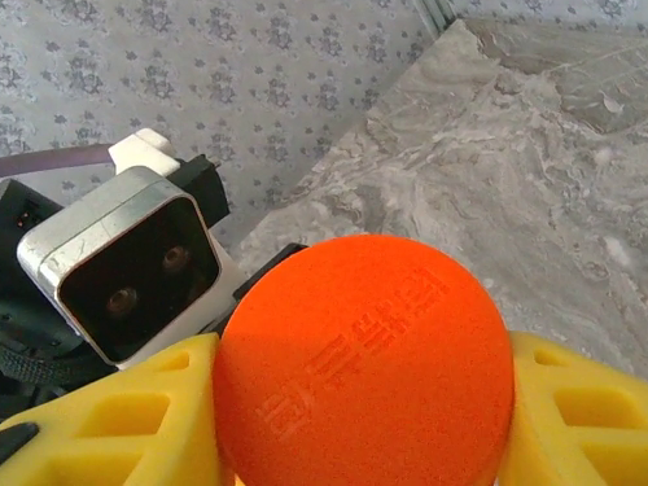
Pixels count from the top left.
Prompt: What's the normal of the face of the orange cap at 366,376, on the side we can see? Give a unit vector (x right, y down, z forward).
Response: x=-0.10, y=-0.61, z=-0.79

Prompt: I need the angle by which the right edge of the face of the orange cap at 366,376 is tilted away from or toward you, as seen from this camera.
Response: toward me by 2°

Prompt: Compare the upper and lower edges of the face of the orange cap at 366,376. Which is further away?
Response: the upper edge

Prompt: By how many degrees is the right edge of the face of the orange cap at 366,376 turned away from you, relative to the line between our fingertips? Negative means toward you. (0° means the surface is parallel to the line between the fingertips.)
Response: -2

